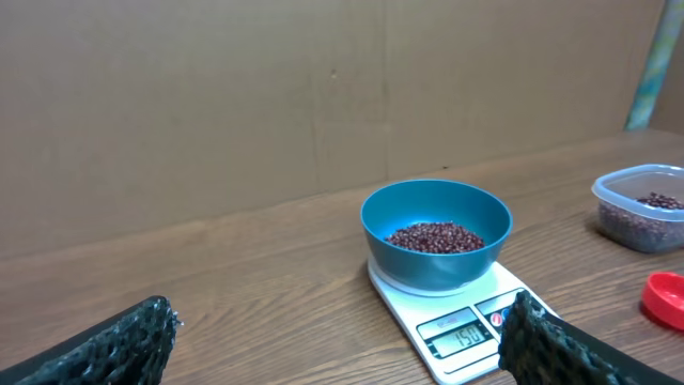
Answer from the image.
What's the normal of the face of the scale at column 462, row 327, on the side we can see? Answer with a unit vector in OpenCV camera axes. x=-0.05, y=-0.84, z=-0.54
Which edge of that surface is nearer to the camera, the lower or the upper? Lower.
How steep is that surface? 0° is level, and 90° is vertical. 6 deg.
